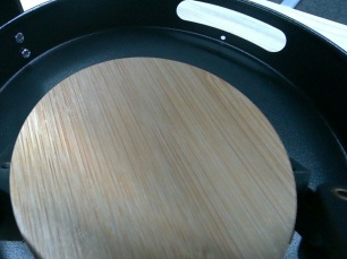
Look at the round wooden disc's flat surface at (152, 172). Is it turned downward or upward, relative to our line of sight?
up
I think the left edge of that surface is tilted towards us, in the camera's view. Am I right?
yep
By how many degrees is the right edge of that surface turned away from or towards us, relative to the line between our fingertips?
towards by 1 degree
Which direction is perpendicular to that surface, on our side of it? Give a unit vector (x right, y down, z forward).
(0.20, -0.50, -0.84)
